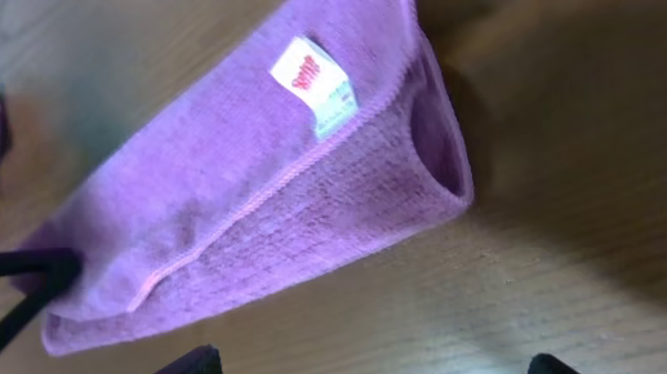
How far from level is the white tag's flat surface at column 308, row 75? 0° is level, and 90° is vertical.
18°
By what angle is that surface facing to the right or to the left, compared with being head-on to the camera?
36° left
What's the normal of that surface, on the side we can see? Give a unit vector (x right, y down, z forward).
[-0.55, 0.21, -0.81]
